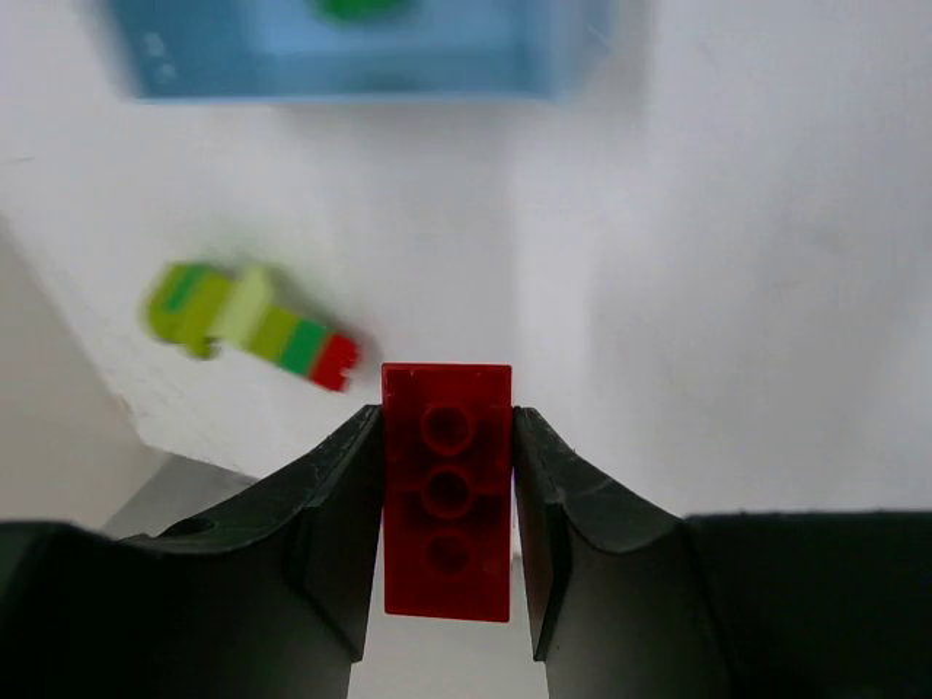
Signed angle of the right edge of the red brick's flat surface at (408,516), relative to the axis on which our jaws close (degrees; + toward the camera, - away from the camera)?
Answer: 3
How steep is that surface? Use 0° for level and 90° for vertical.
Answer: 40 degrees
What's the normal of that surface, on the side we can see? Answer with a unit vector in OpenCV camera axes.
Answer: x=-0.07, y=0.01, z=-1.00
